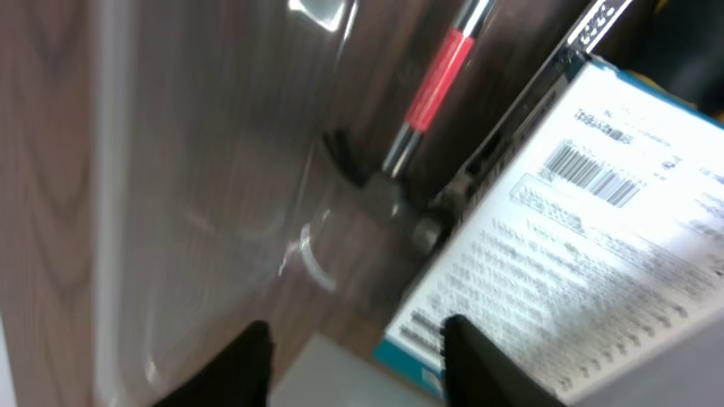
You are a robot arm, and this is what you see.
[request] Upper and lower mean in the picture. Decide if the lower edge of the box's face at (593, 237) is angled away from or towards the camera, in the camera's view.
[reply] away
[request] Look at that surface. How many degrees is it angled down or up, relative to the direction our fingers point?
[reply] 9° down
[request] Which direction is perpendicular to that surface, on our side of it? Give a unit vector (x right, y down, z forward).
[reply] x=-0.39, y=0.53, z=-0.75
